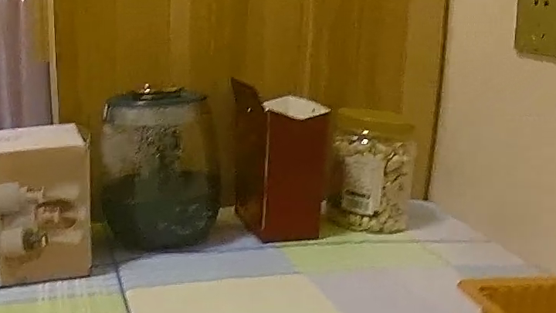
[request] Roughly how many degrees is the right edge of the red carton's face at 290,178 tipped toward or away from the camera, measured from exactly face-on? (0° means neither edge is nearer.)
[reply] 21 deg away
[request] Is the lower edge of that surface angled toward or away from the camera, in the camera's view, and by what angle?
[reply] 16 deg away
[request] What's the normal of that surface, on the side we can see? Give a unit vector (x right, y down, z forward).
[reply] x=0.33, y=0.22, z=-0.92
